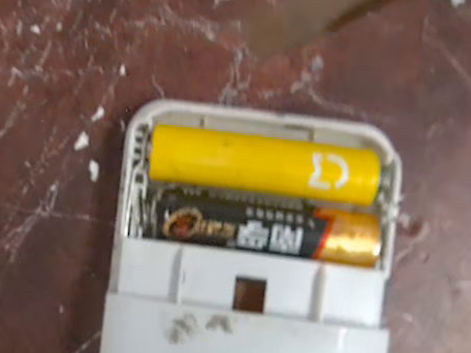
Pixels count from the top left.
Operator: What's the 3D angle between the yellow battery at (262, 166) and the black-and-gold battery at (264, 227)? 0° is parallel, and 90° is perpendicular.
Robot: 2 degrees
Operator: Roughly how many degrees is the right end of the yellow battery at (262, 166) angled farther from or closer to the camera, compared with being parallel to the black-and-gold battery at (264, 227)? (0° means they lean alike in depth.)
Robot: closer by 1 degree
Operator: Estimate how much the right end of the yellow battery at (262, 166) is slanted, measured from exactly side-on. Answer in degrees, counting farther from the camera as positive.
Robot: 7
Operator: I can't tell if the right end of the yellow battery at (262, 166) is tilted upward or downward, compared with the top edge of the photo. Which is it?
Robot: down
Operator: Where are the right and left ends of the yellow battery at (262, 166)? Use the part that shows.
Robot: (379, 184) and (150, 148)
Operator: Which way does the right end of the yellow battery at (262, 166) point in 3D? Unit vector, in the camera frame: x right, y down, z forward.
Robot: x=0.99, y=0.15, z=0.08
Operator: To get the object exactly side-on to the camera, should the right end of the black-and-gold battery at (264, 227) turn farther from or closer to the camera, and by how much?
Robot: turn it closer to the camera by 9 degrees
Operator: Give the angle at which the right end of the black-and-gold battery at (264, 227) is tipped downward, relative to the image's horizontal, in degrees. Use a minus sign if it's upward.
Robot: 8
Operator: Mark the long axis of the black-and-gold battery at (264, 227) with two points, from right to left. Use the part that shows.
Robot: (381, 244) and (152, 212)
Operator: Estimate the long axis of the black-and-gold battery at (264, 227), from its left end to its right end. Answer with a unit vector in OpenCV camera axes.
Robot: x=0.99, y=0.14, z=0.10
